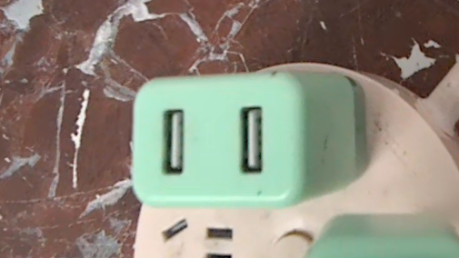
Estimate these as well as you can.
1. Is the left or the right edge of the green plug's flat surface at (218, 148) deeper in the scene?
Left.
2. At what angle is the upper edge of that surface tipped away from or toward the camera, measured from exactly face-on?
4 degrees toward.
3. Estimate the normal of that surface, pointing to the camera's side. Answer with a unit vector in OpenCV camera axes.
[-0.49, 0.03, -0.87]
